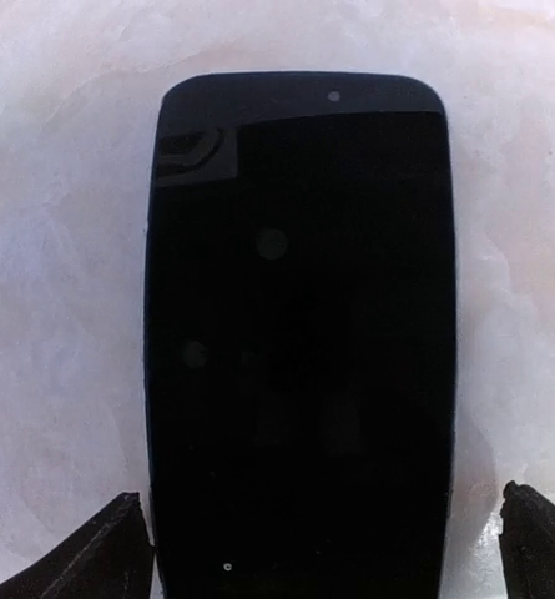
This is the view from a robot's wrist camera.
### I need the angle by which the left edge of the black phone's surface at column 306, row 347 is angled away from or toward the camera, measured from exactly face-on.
0°.

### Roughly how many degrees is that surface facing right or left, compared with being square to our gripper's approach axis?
2° right.

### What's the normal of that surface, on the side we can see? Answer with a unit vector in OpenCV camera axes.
[-0.06, -0.04, -1.00]

